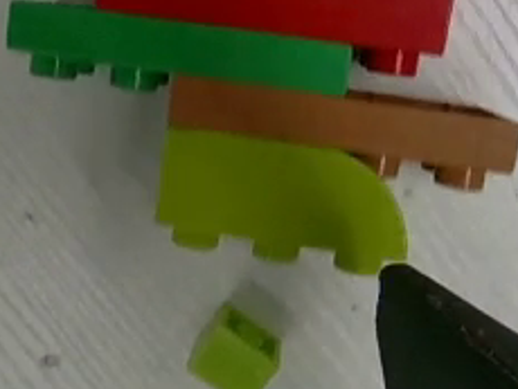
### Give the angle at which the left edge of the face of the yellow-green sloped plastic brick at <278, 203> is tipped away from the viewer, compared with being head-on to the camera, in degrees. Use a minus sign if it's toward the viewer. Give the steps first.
Normal (right, down, forward): (-0.03, 0.21, -0.98)
Result: 0

